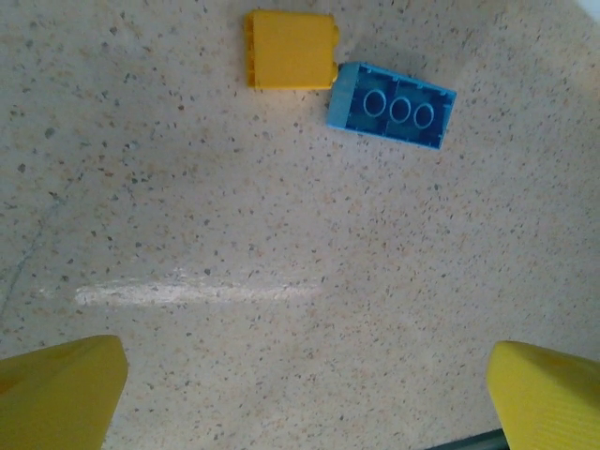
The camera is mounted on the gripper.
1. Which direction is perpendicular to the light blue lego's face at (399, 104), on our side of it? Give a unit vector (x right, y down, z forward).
x=0.38, y=0.24, z=-0.89
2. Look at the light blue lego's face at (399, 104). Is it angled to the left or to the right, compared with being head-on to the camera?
right
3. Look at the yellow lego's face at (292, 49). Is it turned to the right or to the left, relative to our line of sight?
right
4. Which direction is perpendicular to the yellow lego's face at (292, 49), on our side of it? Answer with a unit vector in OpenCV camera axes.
x=0.38, y=0.34, z=-0.86
